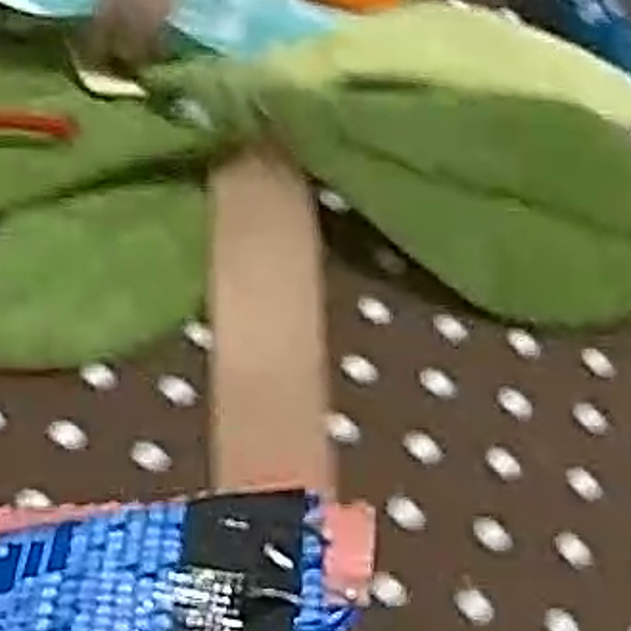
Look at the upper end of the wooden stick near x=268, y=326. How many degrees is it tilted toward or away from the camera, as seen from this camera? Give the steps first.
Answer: Ends: upper x=260, y=151; lower x=273, y=501
Axis, lower to upper (right, down, forward): (-0.05, -0.83, 0.56)
Result: 34 degrees away from the camera
